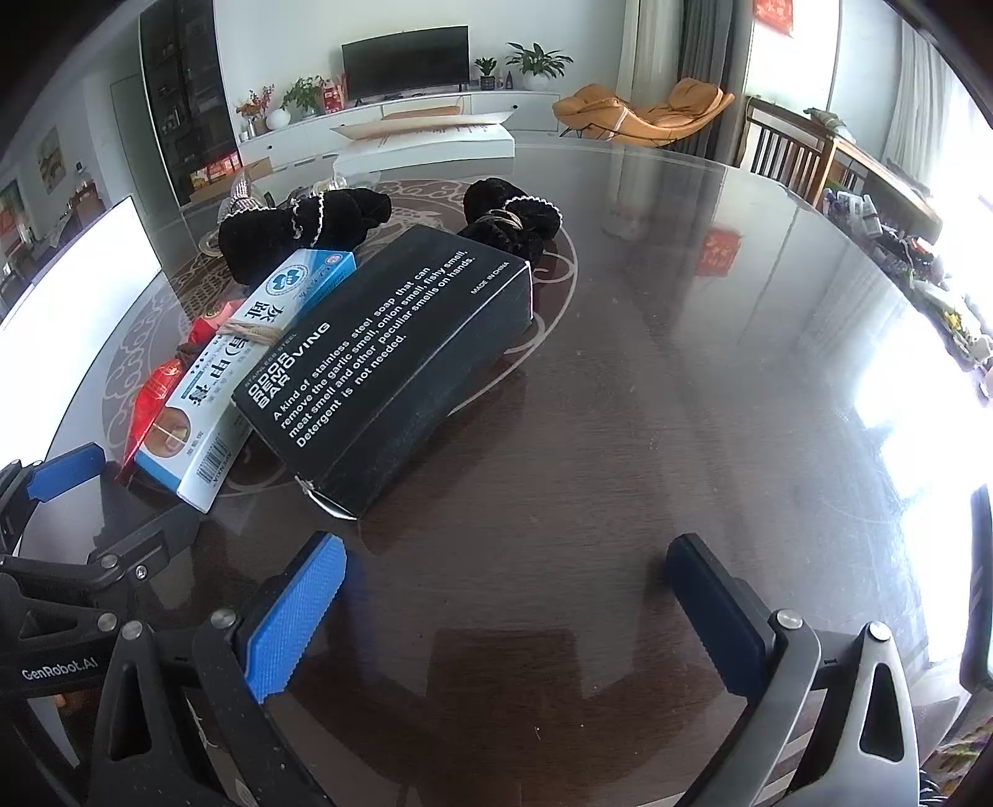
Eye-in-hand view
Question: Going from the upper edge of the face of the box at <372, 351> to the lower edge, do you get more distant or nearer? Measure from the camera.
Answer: Nearer

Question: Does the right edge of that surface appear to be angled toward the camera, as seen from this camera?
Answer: Yes

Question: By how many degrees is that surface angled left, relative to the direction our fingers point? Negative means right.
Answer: 5

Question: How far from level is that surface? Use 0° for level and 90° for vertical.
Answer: 9°

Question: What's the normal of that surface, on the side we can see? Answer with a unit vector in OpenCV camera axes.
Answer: x=-0.07, y=-0.49, z=-0.87

